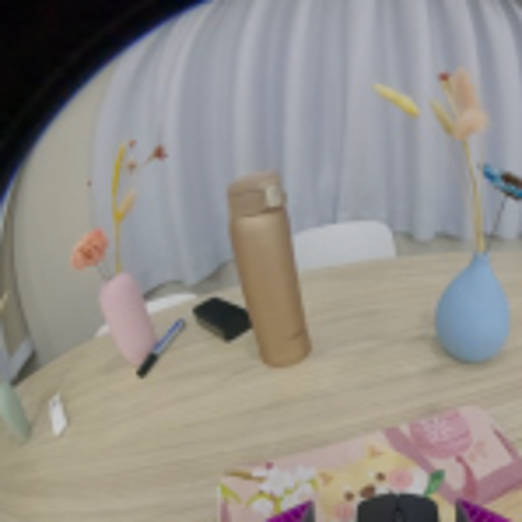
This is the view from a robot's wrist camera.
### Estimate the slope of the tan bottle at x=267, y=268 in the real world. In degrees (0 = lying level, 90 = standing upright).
89°

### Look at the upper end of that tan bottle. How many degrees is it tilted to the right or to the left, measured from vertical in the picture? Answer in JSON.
{"direction": "left", "degrees": 10}

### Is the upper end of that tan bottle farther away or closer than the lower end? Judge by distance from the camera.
closer

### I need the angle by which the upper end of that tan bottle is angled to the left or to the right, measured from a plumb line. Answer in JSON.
{"direction": "none", "degrees": 0}

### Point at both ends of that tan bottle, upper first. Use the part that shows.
x=253, y=174 and x=288, y=364

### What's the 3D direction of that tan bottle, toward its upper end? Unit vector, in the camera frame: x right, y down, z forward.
[-0.21, -0.94, -0.27]

